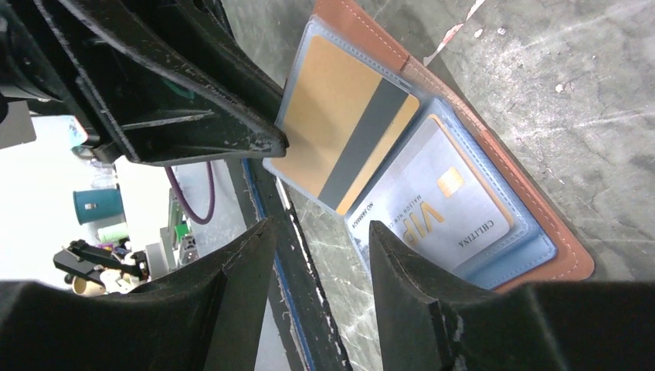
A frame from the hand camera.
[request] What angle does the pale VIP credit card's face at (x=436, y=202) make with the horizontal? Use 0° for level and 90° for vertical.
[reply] 4 degrees
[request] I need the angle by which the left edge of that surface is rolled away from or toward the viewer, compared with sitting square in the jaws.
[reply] 55 degrees away from the viewer
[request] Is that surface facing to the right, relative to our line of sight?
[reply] No
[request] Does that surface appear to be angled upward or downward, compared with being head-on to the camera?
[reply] Downward
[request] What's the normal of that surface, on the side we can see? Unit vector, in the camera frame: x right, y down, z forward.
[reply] (-0.84, 0.10, -0.54)
